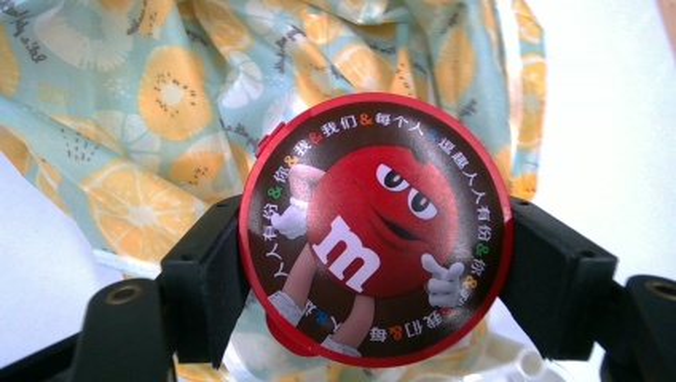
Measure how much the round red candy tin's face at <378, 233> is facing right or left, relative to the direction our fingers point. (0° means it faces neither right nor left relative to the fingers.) 0 degrees
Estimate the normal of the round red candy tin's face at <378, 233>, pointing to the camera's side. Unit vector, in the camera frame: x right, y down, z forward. (0.01, 0.01, -1.00)
